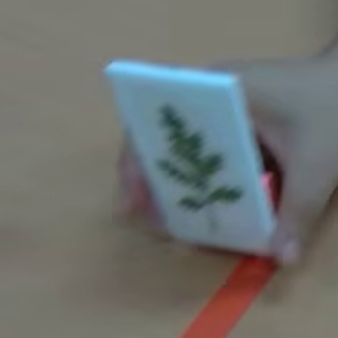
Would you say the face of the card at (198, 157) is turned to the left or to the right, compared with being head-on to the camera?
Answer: Left.
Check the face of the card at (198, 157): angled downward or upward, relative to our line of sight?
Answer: Down.
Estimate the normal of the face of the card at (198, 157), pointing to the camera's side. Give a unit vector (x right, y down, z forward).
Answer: [-0.47, 0.53, -0.70]
